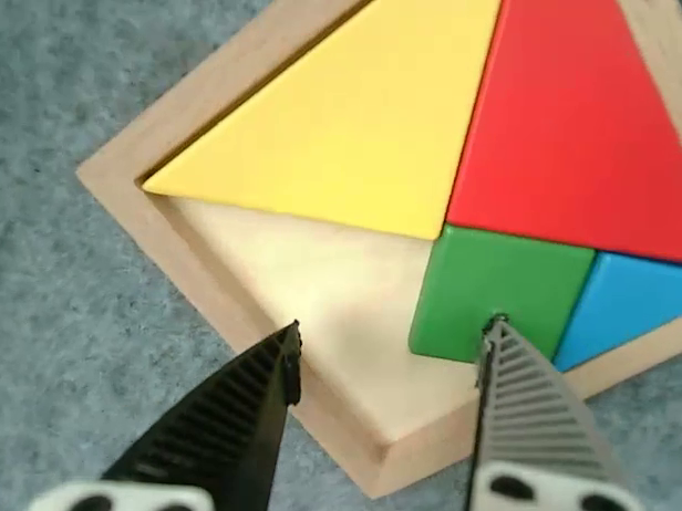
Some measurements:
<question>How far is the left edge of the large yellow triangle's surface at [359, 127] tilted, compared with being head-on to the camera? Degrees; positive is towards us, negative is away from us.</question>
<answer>0</answer>
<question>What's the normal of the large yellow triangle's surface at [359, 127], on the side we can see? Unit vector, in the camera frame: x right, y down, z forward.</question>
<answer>(-0.03, 0.34, -0.94)</answer>
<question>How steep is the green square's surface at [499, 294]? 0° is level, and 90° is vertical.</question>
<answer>1 deg</answer>
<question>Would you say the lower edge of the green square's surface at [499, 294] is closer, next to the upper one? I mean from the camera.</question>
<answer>no</answer>
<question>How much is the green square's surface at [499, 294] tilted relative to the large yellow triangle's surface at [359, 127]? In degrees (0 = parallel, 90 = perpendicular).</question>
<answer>3 deg</answer>
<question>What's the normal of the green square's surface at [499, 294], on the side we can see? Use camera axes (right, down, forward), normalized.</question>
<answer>(-0.02, 0.39, -0.92)</answer>
